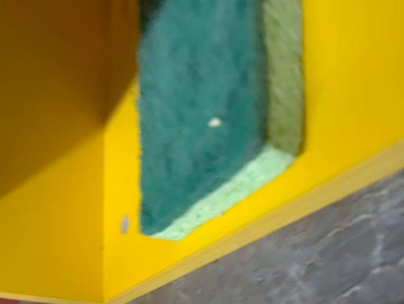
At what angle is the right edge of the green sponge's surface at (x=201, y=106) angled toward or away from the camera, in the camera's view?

Toward by 58 deg

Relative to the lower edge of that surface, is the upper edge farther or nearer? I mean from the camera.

Farther

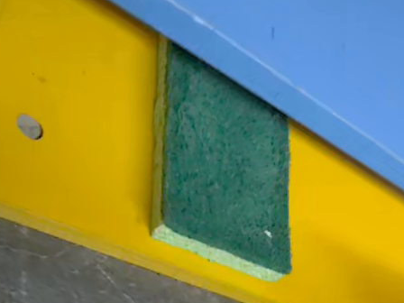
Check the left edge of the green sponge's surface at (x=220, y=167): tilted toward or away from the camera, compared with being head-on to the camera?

Toward

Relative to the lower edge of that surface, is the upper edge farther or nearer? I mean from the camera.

Farther

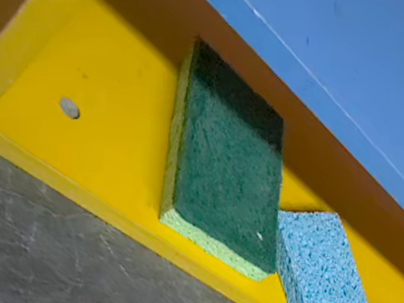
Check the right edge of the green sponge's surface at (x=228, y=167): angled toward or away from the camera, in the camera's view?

Away

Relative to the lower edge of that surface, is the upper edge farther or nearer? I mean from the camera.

Farther

